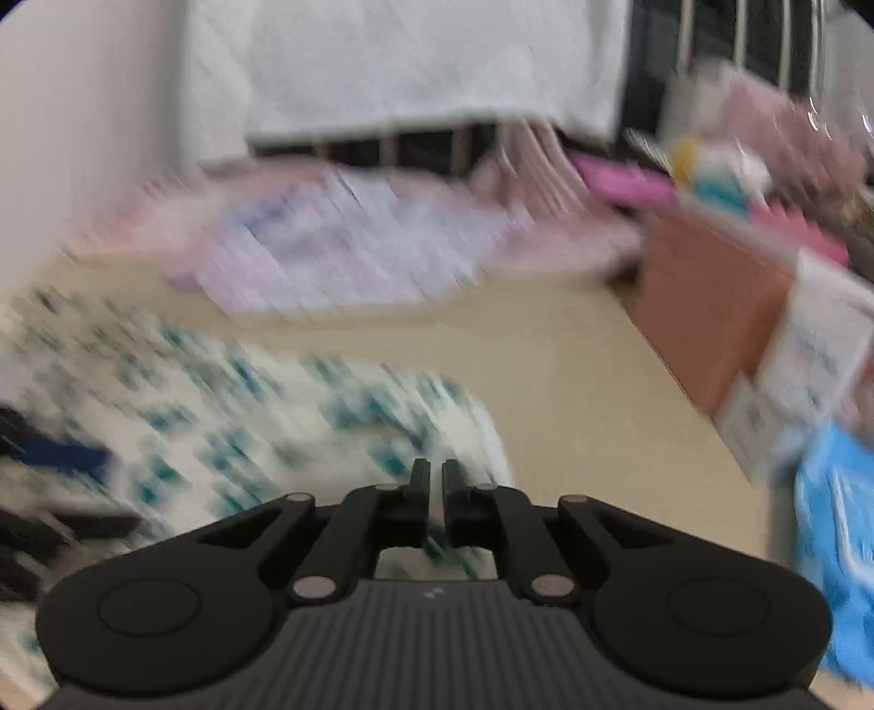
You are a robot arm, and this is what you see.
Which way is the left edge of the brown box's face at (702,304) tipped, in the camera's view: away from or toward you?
Away from me.
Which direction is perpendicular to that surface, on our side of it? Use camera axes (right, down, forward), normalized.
[-0.99, -0.11, -0.05]
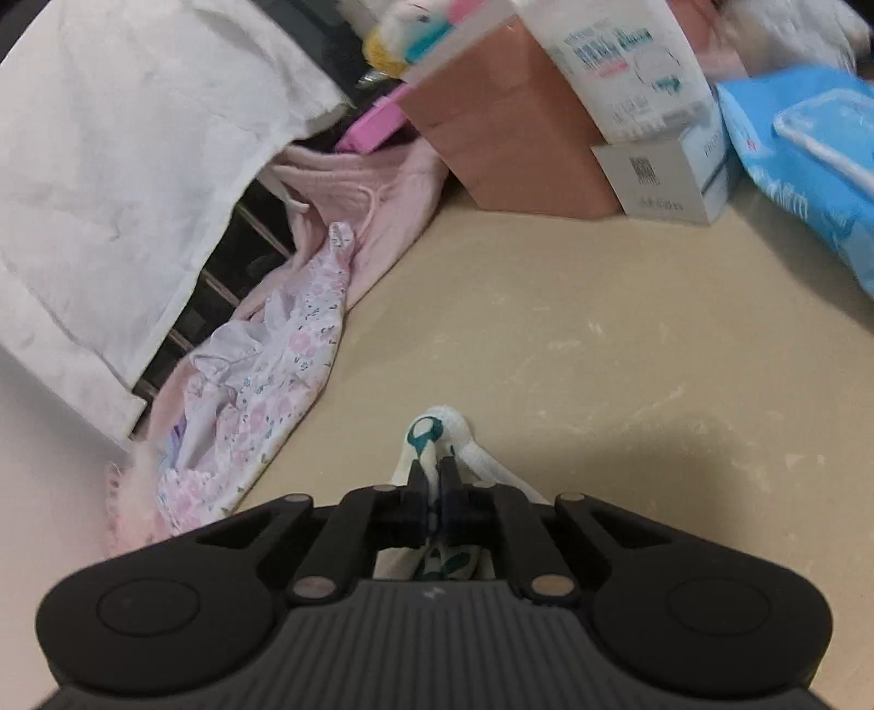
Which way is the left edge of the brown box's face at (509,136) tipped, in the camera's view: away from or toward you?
Away from me.
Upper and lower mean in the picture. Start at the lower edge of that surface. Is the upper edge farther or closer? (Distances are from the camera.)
Closer.
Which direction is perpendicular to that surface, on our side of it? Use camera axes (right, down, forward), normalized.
[-0.71, 0.70, -0.05]
